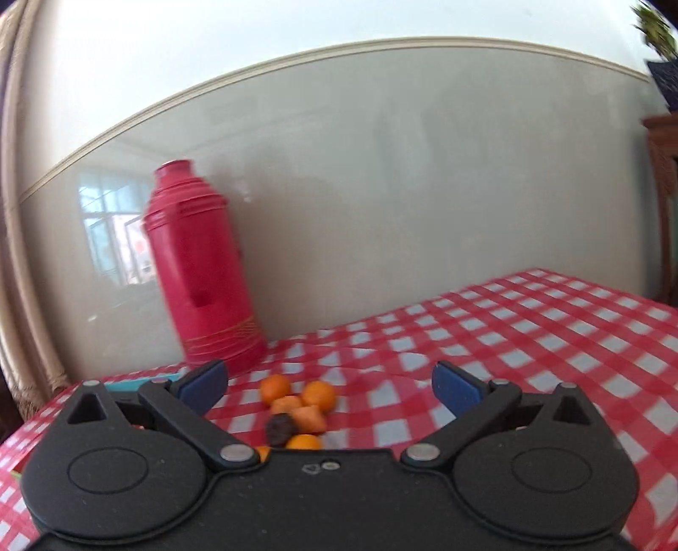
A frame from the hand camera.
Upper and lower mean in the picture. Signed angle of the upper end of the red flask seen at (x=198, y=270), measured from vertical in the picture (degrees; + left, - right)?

14

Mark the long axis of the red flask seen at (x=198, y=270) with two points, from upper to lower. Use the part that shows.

(x=176, y=160) and (x=231, y=377)

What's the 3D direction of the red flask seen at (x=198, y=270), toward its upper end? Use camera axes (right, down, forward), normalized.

x=-0.21, y=-0.96, z=-0.16

